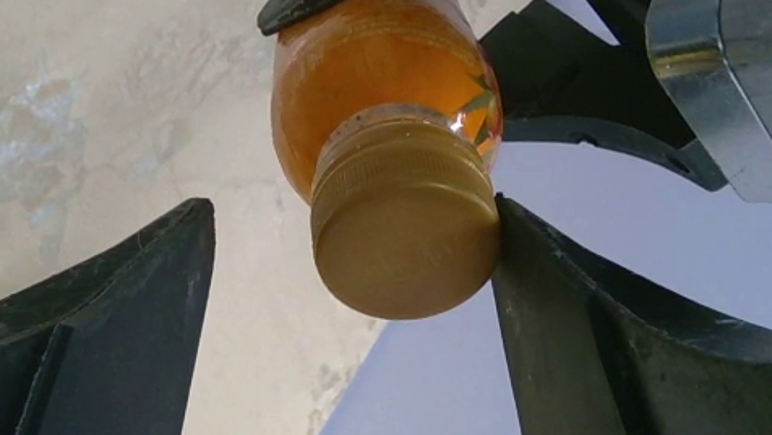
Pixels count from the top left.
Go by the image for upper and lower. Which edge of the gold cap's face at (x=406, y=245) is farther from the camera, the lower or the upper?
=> the lower edge
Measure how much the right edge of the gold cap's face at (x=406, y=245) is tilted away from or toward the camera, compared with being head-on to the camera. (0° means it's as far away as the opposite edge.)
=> away from the camera by 6°
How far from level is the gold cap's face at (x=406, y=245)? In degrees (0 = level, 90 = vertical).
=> 47°
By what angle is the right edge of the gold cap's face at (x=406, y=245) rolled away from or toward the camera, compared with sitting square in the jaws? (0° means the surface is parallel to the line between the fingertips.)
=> away from the camera by 1°
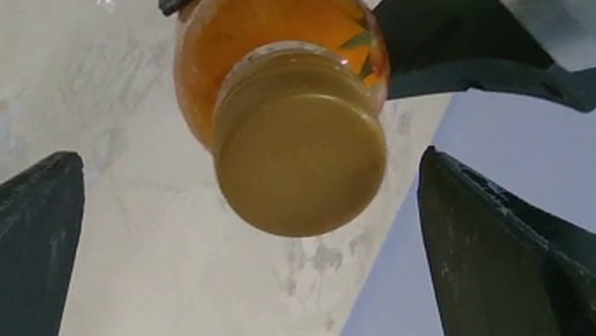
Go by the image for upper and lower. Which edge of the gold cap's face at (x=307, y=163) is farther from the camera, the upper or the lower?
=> the lower edge
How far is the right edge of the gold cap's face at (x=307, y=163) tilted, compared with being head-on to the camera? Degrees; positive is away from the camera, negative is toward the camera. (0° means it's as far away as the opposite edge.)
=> 8
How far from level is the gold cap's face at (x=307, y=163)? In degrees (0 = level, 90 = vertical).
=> 44°
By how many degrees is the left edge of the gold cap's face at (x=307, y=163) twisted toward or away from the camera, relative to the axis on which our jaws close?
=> toward the camera by 3°
